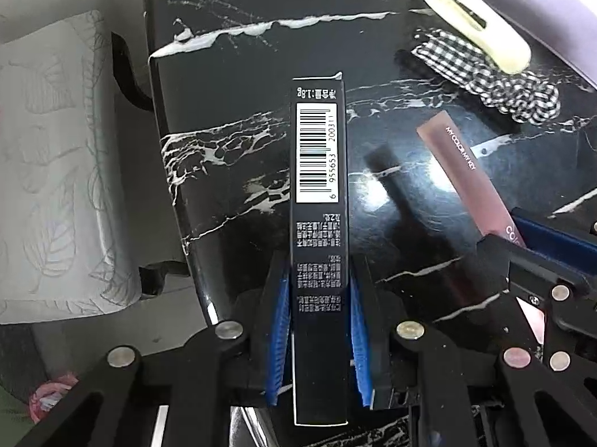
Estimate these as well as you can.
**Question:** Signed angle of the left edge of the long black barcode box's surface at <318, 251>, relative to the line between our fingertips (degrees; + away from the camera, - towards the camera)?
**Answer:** -2

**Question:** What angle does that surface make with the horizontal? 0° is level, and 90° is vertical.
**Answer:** 7 deg

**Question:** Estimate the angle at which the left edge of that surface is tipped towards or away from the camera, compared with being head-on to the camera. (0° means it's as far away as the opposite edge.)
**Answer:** 3 deg towards

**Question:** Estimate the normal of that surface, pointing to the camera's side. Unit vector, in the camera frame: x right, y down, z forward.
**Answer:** x=-0.01, y=-0.03, z=-1.00

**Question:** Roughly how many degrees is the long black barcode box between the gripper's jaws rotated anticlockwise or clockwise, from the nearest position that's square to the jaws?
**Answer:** 1 deg anticlockwise

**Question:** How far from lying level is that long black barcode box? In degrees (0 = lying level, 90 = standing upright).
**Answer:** 1 deg

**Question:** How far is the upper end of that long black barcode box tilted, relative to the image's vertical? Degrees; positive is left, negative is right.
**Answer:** 0

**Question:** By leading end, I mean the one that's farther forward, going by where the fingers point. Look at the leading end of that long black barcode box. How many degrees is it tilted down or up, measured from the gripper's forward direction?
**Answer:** 64 deg up

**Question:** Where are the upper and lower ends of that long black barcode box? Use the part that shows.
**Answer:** <318, 73> and <319, 426>

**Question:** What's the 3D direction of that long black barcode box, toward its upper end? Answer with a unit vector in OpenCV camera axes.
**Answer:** x=0.00, y=-1.00, z=0.03

